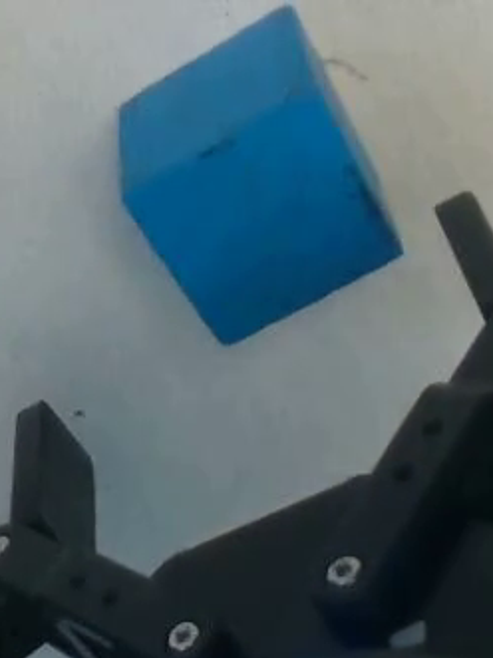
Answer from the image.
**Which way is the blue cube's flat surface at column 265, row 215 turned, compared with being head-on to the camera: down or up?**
Down.

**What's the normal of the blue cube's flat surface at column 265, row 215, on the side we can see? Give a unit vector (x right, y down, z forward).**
x=0.08, y=0.50, z=-0.86

